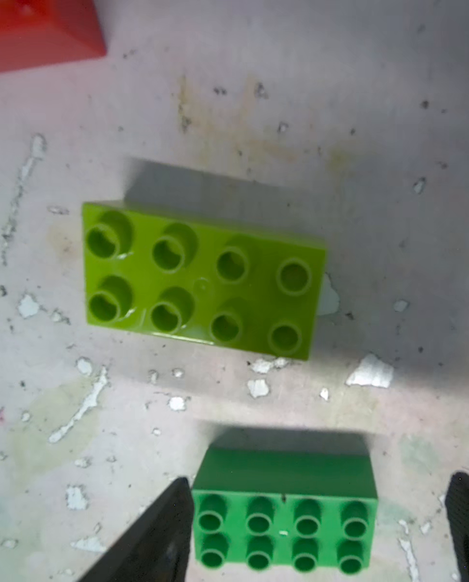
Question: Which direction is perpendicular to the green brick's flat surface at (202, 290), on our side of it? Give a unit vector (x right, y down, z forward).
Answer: (-0.20, 0.29, -0.93)

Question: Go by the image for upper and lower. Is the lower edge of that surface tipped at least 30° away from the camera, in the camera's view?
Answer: Nope.

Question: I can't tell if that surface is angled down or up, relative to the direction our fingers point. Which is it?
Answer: Up.

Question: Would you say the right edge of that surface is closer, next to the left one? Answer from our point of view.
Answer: Yep.

